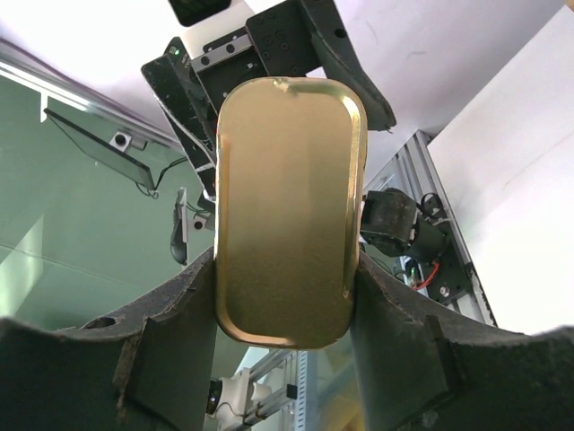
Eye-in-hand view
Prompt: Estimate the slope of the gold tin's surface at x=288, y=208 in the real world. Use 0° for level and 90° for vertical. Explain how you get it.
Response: Normal (right, down, forward): (-0.06, 0.16, -0.98)
Up: (-0.87, -0.39, -0.29)
Result: 74 degrees.

